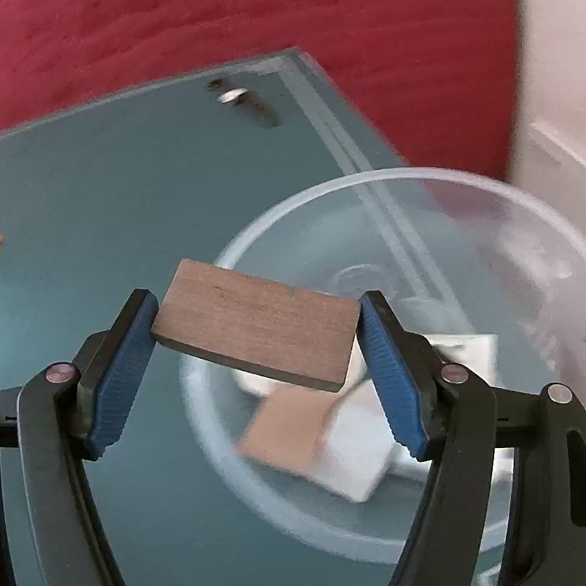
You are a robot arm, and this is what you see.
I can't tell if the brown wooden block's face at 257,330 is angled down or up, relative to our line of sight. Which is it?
up

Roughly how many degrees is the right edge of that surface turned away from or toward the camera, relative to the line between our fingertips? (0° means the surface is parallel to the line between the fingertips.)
0 degrees

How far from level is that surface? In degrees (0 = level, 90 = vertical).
19 degrees

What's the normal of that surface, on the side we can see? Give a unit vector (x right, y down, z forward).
(0.10, -0.41, -0.91)

